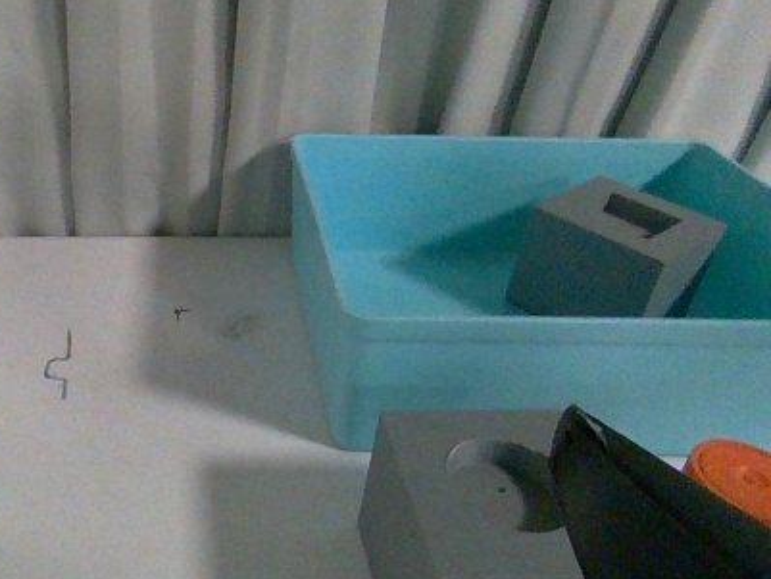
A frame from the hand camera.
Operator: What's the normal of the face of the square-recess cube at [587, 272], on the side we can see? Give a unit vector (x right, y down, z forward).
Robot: [-0.69, 0.28, -0.67]
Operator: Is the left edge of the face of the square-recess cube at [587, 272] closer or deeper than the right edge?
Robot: deeper
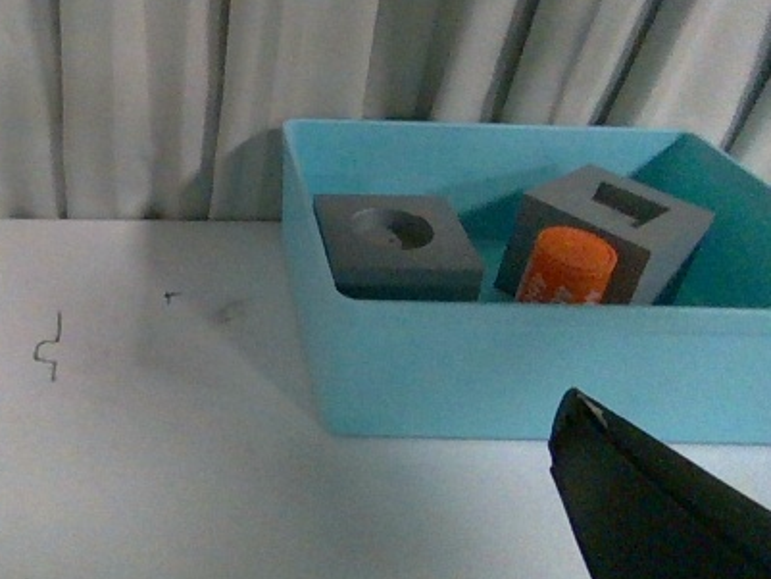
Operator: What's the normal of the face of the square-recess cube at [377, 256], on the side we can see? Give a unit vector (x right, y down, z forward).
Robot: [0.16, -0.78, -0.60]
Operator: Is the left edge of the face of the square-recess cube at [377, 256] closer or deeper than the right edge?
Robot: closer
